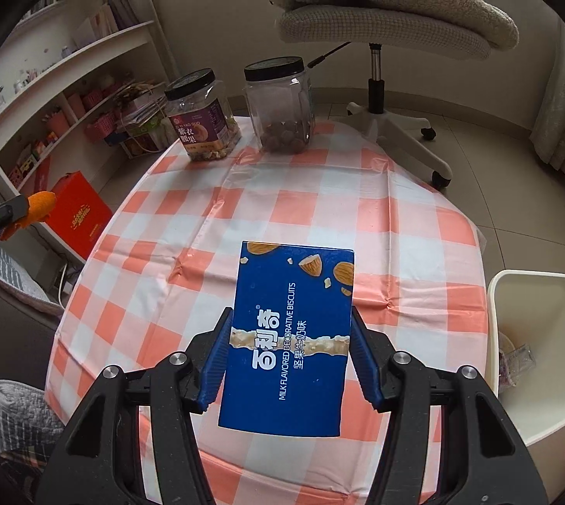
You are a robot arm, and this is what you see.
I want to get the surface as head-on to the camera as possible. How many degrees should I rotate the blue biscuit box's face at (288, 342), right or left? 0°
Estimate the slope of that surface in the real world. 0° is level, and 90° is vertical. 15°
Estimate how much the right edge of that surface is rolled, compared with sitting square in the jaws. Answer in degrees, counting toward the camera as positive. 0
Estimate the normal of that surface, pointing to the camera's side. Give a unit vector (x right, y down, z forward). [-0.03, -0.36, -0.93]
